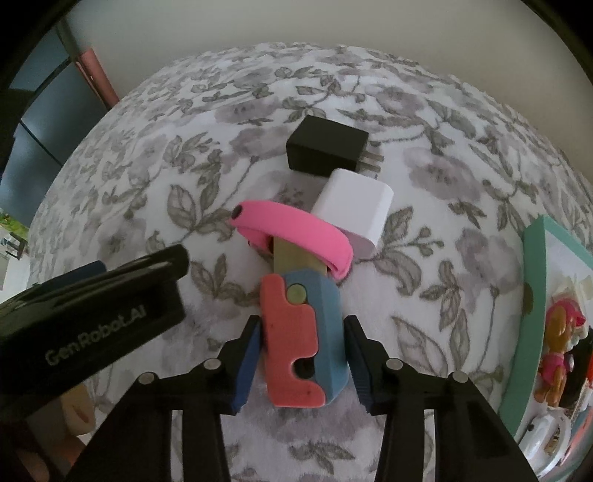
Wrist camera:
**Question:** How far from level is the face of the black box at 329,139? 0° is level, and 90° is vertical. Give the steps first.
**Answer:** Normal (right, down, forward): (-0.05, -0.37, -0.93)
Up: (-0.13, -0.42, -0.90)
Result: 6°

